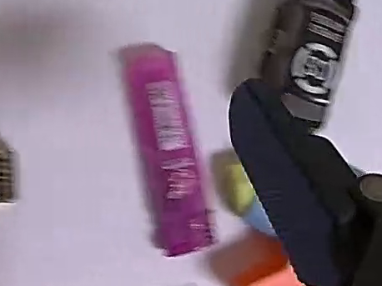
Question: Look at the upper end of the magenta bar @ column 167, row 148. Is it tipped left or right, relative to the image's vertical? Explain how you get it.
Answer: Ends: upper column 145, row 41; lower column 186, row 254
Result: left

